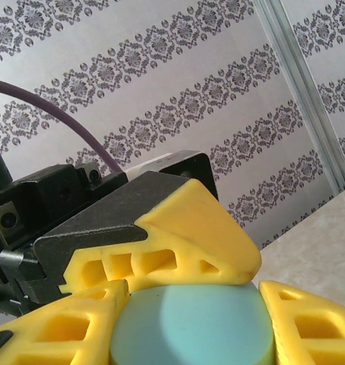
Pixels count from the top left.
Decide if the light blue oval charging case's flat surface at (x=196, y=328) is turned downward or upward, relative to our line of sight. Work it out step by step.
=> Normal (right, down, forward): x=-0.06, y=-0.98, z=-0.21
Result: Up.
